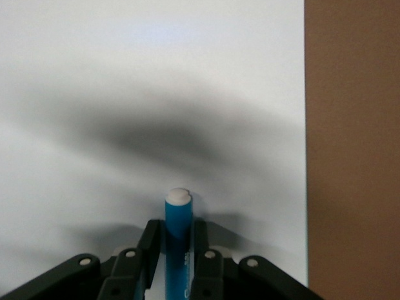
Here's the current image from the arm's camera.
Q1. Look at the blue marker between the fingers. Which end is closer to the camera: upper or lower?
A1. The upper end.

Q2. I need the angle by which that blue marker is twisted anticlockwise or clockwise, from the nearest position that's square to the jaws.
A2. 2 degrees clockwise.

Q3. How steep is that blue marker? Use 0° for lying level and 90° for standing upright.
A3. 0 degrees.

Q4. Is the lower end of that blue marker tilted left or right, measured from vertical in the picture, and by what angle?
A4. 1 degree left.

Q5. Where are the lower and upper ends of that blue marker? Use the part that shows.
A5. column 176, row 299 and column 178, row 188

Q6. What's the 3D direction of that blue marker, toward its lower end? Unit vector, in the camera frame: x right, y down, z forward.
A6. [-0.04, 0.98, 0.20]

